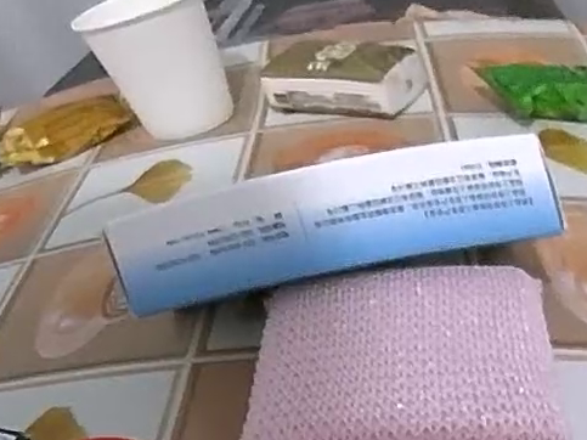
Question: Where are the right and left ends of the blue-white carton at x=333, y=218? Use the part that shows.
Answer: x=554, y=184 and x=115, y=277

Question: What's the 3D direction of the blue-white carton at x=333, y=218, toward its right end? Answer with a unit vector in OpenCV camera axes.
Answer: (0.96, -0.27, 0.01)

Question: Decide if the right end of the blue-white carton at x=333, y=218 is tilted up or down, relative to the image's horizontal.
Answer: up

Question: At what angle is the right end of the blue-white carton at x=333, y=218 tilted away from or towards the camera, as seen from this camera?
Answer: 4 deg away

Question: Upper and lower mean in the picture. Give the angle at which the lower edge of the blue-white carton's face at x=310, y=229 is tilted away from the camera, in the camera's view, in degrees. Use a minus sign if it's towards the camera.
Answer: -6

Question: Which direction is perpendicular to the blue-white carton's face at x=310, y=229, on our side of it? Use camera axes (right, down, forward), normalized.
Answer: (-0.02, -0.11, -0.99)

